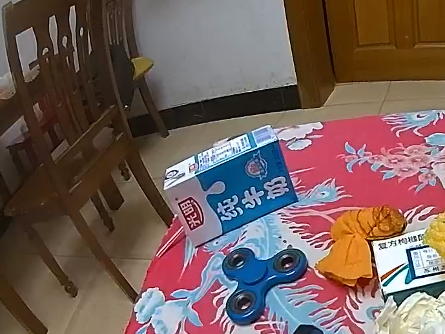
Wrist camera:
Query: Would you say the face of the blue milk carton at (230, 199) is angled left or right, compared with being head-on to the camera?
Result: Right.
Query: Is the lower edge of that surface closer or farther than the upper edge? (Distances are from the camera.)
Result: Farther.
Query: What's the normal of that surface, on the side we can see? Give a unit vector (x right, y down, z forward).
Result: x=0.10, y=0.42, z=-0.90
